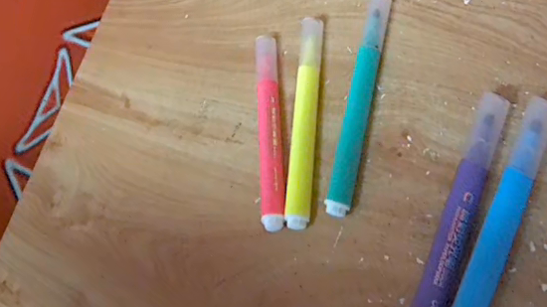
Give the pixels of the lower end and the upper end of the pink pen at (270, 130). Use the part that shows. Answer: (274, 231) and (266, 35)
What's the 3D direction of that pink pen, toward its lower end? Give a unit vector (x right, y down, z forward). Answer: [0.05, 0.87, -0.50]
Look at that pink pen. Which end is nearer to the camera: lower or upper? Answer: Lower
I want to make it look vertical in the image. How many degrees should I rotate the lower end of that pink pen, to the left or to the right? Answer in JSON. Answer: {"turn": "left", "degrees": 2}
